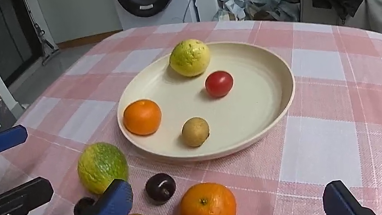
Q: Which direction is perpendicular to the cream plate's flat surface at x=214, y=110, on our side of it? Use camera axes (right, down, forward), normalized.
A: (-0.25, -0.74, -0.63)
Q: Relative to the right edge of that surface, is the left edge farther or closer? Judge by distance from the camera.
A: farther
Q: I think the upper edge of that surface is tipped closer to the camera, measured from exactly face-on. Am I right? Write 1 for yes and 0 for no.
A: 0
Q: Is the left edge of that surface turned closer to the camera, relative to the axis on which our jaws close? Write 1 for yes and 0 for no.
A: 0
